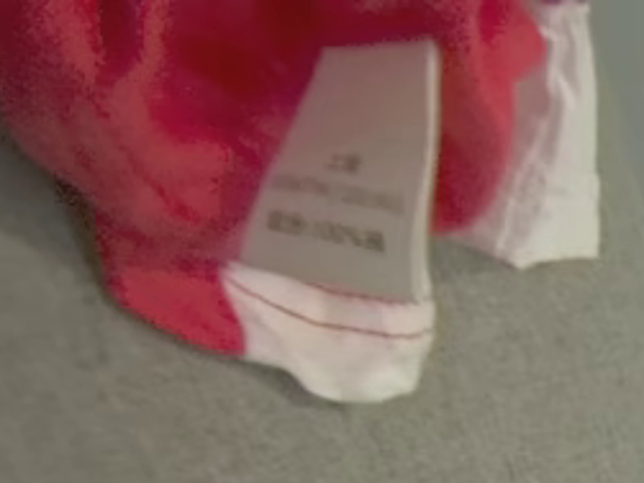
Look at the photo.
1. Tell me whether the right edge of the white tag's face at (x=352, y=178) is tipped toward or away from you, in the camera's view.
Toward.
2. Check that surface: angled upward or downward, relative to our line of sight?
Up.
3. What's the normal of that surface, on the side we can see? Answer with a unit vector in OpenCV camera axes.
(-0.69, -0.27, -0.67)
